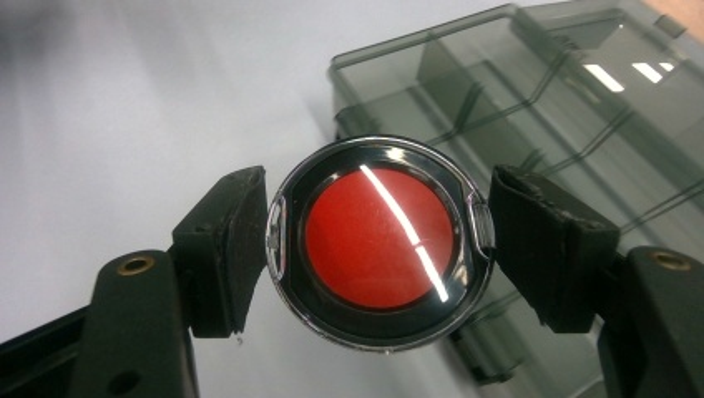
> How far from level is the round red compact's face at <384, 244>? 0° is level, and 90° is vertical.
14 degrees.
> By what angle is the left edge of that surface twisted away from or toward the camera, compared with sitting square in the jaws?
1 degree away.
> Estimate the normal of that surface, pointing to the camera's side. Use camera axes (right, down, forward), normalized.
(-0.01, -0.26, -0.97)
